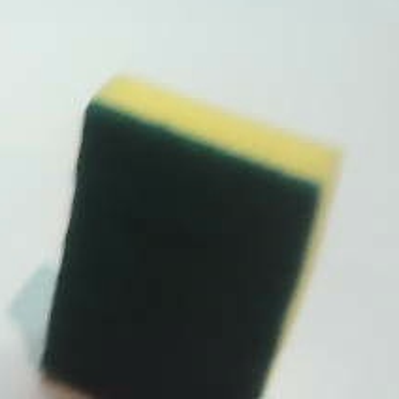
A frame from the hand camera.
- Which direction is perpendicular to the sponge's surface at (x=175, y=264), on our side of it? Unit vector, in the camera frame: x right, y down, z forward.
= x=-0.29, y=0.42, z=-0.86
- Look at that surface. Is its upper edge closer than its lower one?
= yep
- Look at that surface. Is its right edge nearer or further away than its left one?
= nearer
